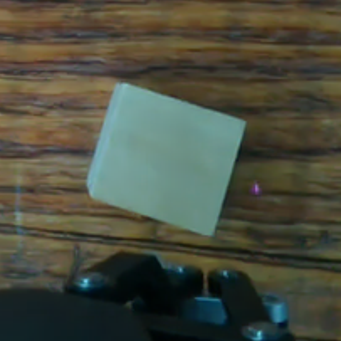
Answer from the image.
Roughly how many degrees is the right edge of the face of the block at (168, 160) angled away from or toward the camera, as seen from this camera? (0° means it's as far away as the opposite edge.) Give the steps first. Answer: Normal (right, down, forward): [0.10, 0.16, -0.98]
Result: Away from the camera by 6 degrees
